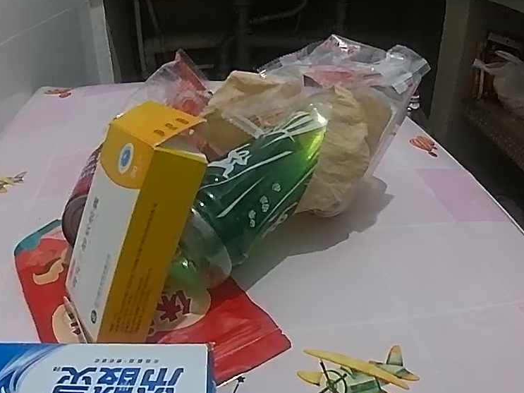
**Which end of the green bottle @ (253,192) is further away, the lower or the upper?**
Upper

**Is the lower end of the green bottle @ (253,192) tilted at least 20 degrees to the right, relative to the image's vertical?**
Nope

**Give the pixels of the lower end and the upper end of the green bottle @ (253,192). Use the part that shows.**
(189,275) and (318,110)

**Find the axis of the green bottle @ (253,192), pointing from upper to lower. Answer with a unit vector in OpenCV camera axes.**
x=-0.52, y=0.69, z=-0.51

